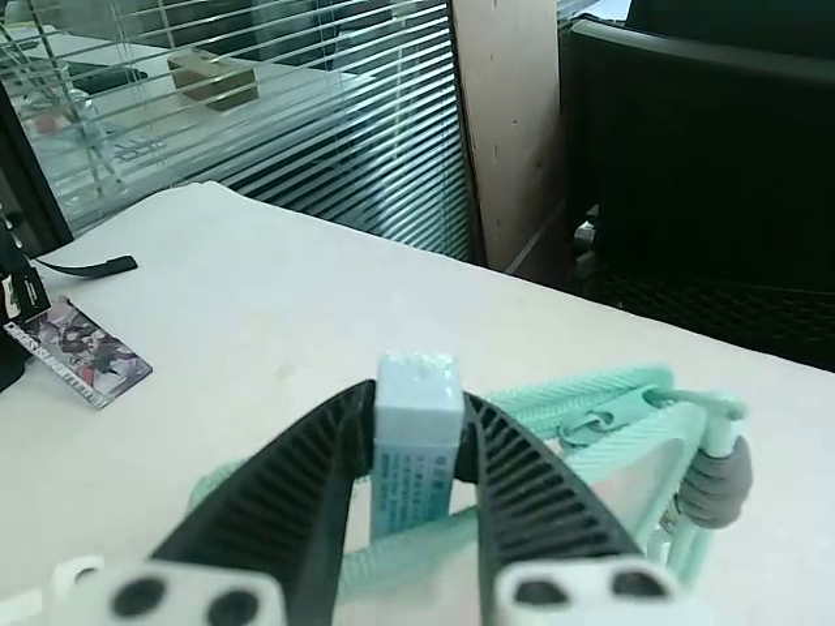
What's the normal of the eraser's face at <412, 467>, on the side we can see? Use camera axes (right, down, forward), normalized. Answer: x=-0.05, y=0.46, z=-0.88
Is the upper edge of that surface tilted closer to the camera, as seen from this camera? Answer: yes
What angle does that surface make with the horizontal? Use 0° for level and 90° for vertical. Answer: 79 degrees
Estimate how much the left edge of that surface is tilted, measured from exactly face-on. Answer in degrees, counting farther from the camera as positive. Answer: 4
